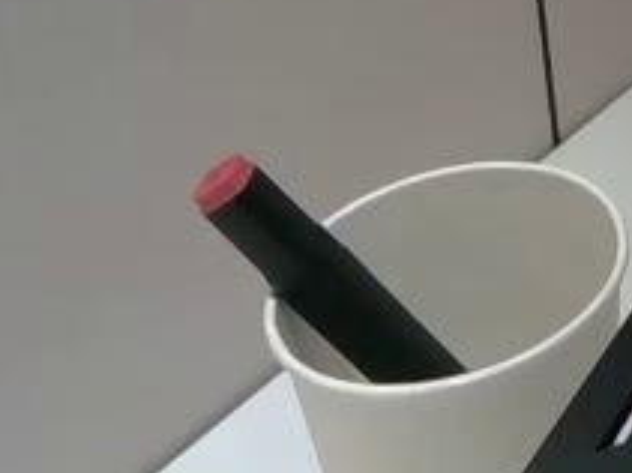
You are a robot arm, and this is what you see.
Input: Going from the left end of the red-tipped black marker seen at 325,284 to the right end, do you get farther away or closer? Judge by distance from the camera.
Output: Farther away
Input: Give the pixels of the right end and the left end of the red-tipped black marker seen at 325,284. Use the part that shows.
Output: 442,394 and 209,173
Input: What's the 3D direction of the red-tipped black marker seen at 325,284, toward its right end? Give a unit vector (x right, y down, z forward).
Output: [0.69, 0.67, 0.29]
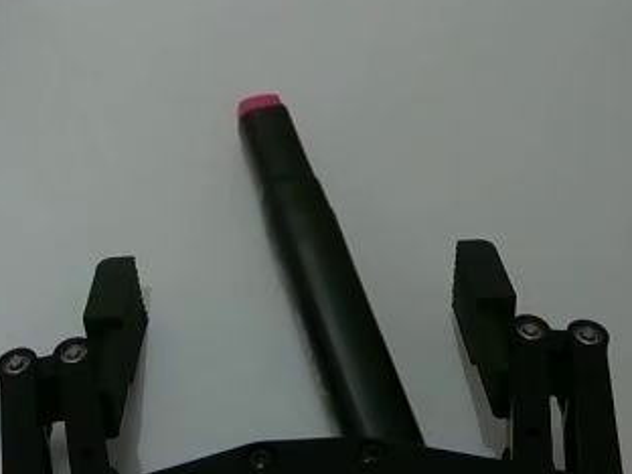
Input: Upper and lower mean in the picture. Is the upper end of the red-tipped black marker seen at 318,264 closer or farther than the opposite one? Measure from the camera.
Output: Farther
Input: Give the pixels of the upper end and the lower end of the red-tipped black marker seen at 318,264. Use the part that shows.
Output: 256,94 and 389,455
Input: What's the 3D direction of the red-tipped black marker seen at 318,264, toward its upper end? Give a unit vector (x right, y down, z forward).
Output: [-0.30, -0.79, 0.53]
